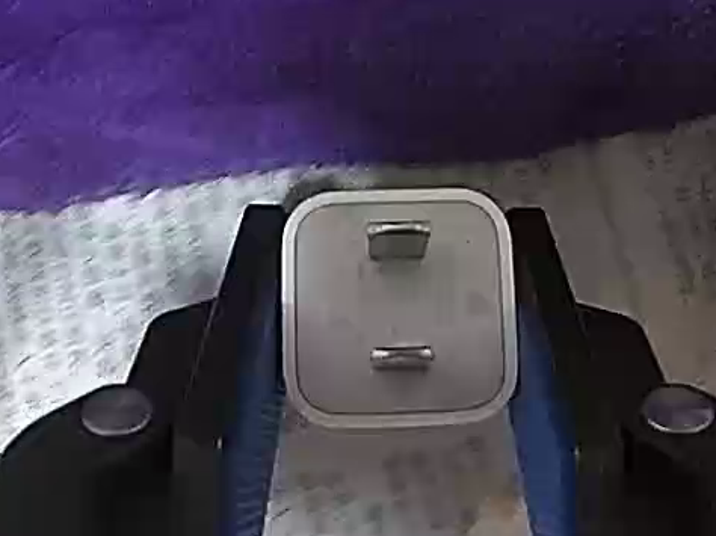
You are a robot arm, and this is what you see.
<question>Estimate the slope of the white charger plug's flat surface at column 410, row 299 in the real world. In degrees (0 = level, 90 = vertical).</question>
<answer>4 degrees</answer>
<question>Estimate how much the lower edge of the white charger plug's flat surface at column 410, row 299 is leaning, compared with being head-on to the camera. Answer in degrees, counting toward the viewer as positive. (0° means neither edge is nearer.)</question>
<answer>4</answer>
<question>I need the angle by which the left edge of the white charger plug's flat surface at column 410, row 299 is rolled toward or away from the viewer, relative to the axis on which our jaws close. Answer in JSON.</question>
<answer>{"direction": "away", "degrees": 1}</answer>
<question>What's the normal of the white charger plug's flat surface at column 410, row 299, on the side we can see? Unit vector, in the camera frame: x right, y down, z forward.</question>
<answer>[-0.04, -0.11, -0.99]</answer>
